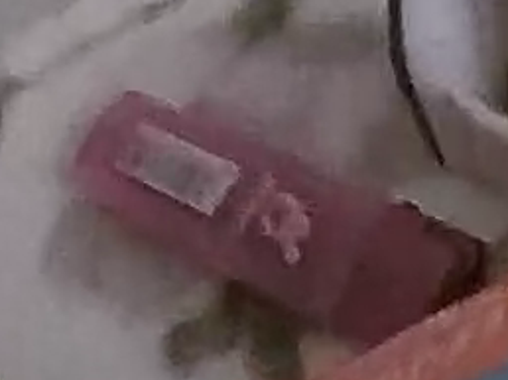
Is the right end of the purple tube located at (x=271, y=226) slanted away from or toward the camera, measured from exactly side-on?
toward

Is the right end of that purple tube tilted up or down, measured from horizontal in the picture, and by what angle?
26° down

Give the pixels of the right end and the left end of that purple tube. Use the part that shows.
(x=463, y=323) and (x=81, y=132)

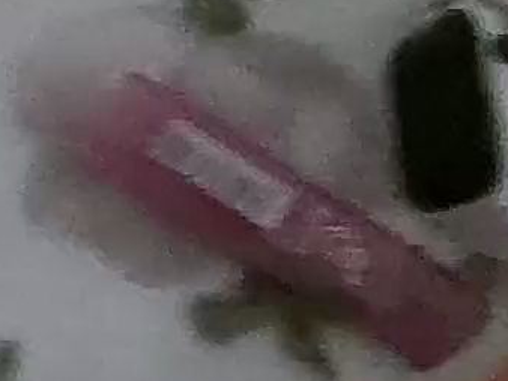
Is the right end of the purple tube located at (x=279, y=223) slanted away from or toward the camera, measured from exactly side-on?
away

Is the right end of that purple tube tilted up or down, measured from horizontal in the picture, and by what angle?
32° down

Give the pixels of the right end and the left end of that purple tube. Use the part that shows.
(x=471, y=344) and (x=86, y=104)

